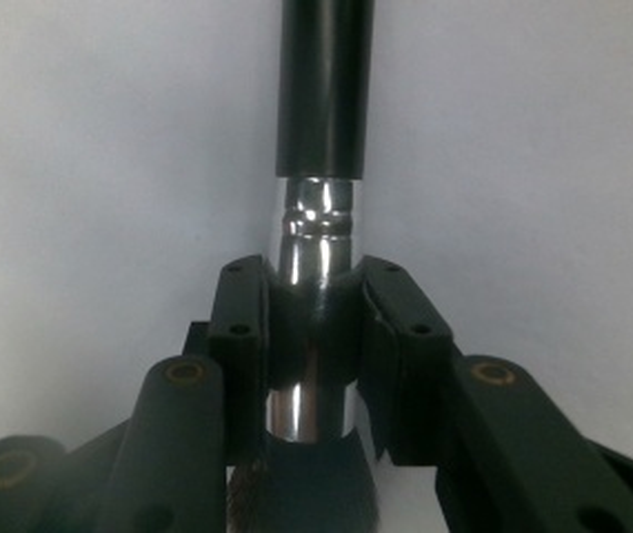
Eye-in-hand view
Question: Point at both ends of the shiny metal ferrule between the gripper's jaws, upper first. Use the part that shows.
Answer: x=312, y=178 and x=313, y=441

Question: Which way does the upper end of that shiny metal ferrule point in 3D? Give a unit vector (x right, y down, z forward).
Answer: [0.00, -0.97, -0.23]

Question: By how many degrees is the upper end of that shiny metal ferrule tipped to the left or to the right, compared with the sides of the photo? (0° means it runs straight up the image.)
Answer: 0°

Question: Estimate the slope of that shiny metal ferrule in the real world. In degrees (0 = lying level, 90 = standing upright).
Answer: 1°

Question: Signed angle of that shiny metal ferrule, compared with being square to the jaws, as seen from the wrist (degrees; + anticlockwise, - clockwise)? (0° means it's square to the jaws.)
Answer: 2

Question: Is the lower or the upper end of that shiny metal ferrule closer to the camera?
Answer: The upper end

